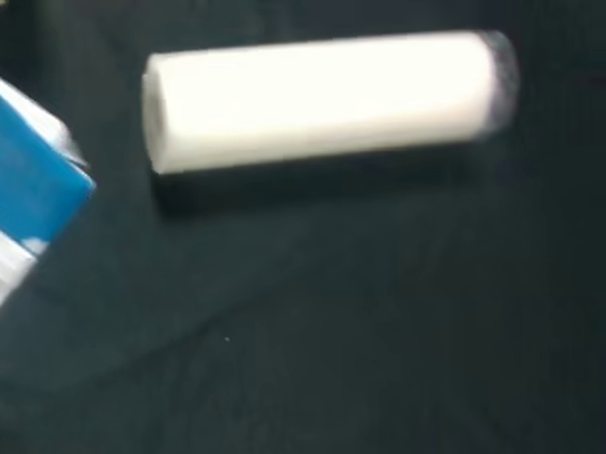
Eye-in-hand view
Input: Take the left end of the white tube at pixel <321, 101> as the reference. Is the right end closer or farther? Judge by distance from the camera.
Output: farther
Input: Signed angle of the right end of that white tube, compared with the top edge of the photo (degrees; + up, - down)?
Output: 5
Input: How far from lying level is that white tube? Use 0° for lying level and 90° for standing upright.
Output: 8°
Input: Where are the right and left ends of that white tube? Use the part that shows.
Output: <518, 85> and <142, 116>
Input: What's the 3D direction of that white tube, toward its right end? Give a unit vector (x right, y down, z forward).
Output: [0.85, -0.09, 0.52]
